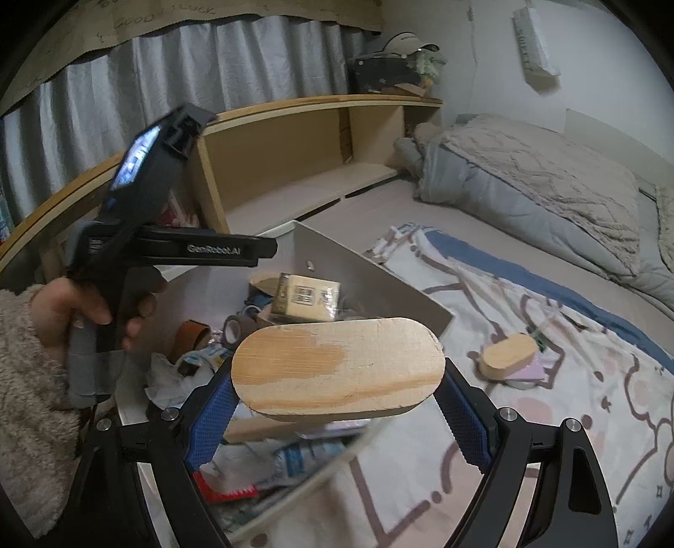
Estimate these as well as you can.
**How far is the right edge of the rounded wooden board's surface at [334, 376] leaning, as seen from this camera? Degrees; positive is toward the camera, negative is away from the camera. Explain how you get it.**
Normal (right, down, forward): x=-0.03, y=-0.58, z=-0.81
Result: 2

